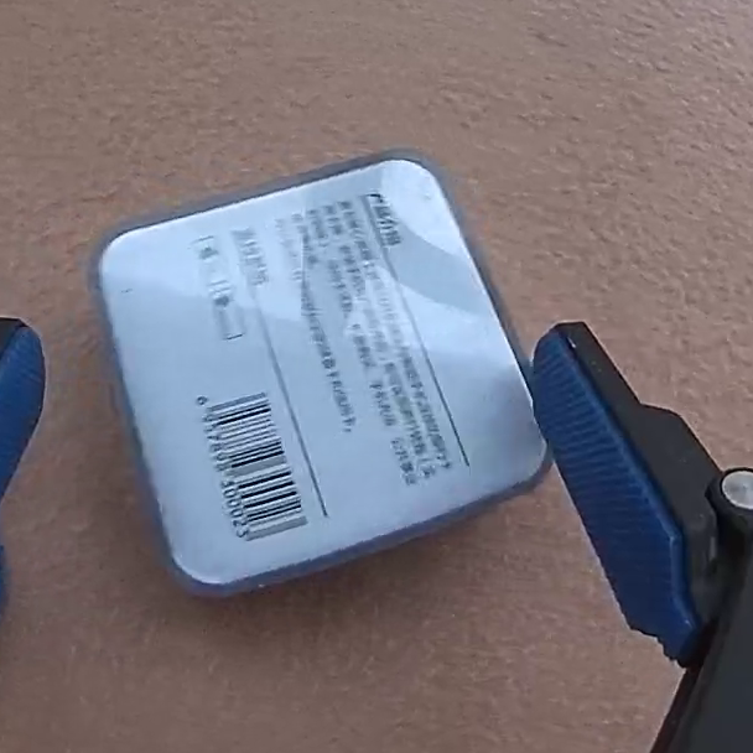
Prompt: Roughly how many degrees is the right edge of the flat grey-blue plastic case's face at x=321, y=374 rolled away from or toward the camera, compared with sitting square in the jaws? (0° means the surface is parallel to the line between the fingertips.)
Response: Toward by 1°.

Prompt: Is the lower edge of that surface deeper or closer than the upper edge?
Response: Closer.

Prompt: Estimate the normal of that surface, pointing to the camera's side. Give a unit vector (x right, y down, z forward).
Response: [0.10, -0.24, -0.97]

